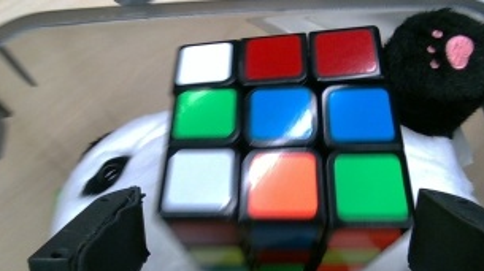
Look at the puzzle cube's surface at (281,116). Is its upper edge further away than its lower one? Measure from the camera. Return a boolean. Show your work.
Normal (right, down, forward): (-0.09, -0.51, -0.85)
Result: True

